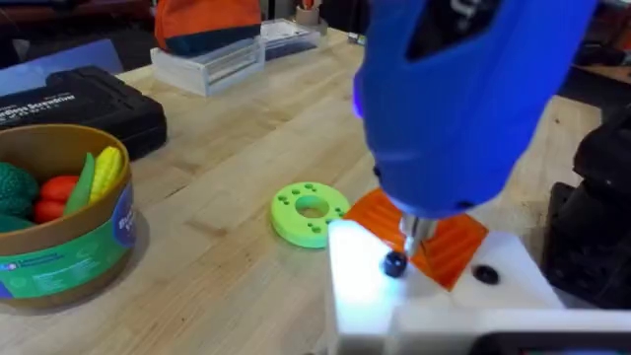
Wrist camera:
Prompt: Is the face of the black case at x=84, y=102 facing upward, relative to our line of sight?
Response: yes

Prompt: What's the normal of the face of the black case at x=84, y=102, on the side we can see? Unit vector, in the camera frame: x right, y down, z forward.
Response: [0.11, -0.79, -0.61]

